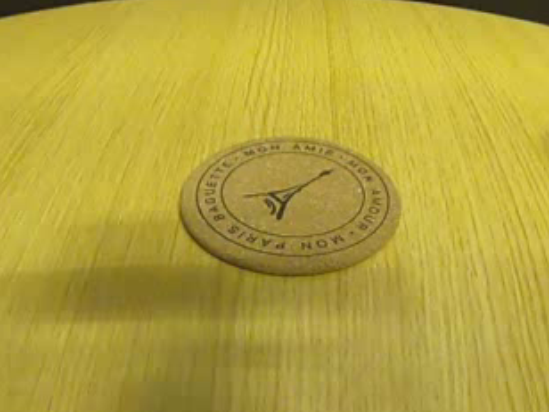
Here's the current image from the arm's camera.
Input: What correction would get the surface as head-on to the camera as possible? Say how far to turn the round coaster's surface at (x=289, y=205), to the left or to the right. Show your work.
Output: Normal (right, down, forward): (0.02, -0.75, -0.66)
Result: Turn it left by 4°.
